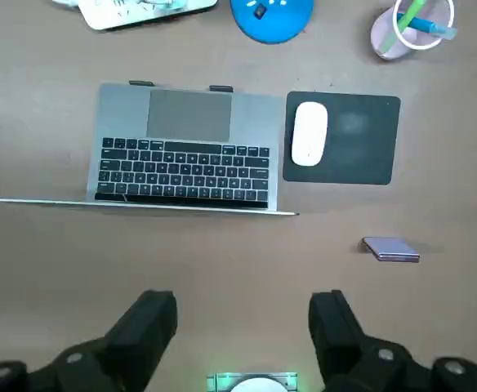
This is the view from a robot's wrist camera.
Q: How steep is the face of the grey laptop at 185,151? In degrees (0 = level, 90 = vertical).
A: 18 degrees
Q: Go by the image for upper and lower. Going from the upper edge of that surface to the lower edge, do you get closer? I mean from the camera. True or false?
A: true
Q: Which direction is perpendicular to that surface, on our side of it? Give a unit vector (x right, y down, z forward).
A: [-0.01, -0.10, -0.99]
